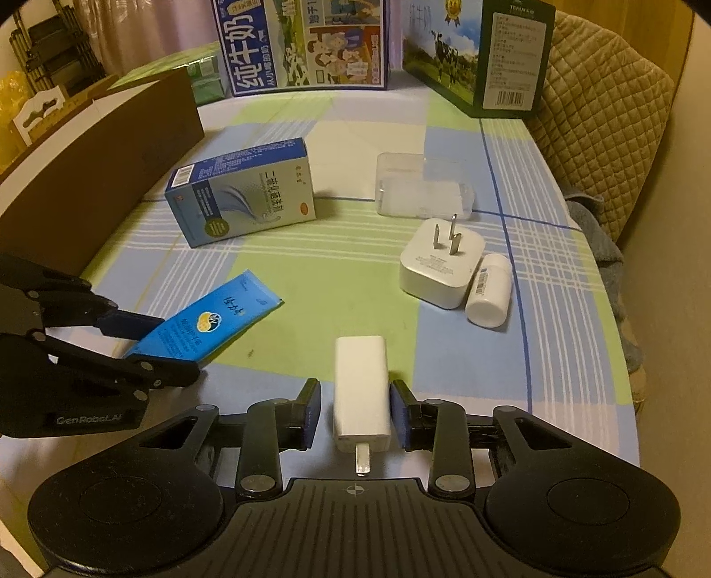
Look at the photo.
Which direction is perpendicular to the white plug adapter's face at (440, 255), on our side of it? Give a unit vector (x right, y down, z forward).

(-0.06, -0.60, -0.80)

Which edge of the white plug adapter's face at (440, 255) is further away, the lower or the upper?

the upper edge

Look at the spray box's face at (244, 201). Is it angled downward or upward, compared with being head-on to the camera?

downward

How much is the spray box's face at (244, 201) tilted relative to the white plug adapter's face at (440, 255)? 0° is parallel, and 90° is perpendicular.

87°

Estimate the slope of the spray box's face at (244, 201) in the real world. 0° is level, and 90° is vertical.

86°

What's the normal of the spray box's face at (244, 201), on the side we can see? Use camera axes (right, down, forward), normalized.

(0.22, 0.74, -0.64)

